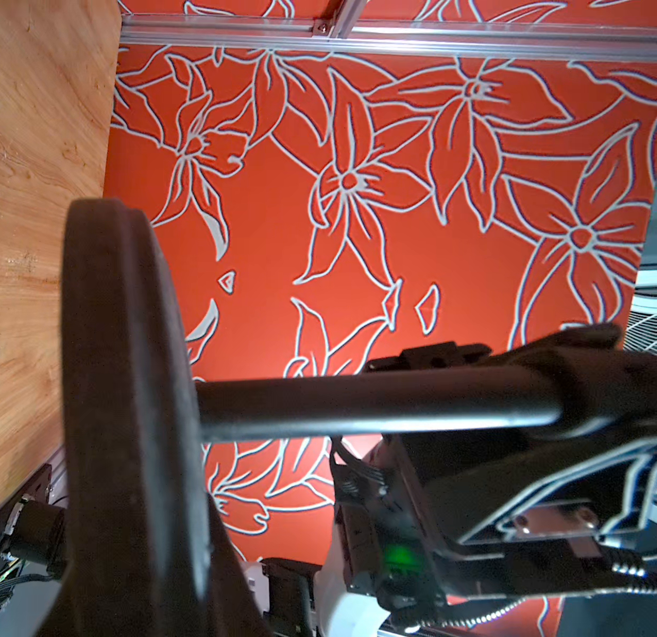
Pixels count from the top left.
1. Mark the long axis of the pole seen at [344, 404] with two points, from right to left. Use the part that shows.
[561, 399] and [197, 407]
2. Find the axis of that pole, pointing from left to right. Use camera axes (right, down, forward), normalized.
x=0.89, y=-0.02, z=0.45
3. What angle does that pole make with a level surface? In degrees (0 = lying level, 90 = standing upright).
77 deg
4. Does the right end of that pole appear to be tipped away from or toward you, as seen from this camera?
Away
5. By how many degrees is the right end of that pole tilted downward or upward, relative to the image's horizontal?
1 deg up
